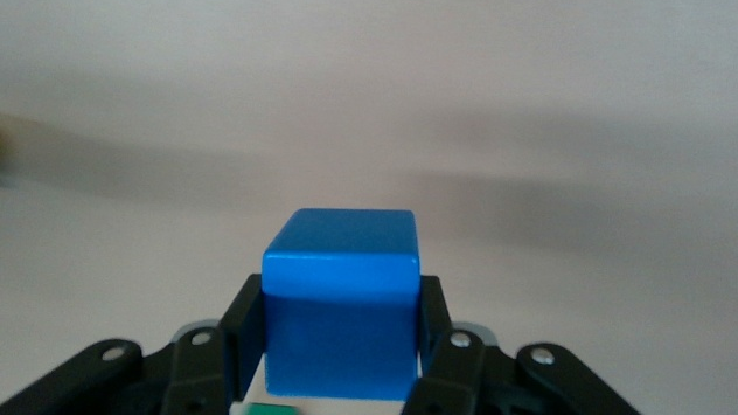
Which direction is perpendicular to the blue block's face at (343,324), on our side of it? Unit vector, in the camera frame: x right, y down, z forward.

(-0.05, 0.26, -0.96)

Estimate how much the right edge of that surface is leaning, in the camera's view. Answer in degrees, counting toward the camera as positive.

6

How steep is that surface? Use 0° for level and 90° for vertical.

6 deg

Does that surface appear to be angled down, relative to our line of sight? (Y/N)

Y

